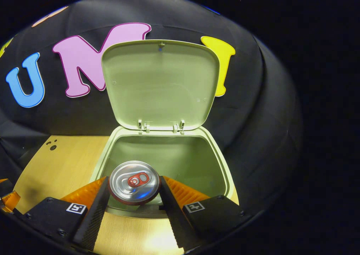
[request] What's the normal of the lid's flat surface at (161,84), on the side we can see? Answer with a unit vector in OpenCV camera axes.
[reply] (0.15, 0.67, -0.73)
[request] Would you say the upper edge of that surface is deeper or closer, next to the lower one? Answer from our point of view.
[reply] closer
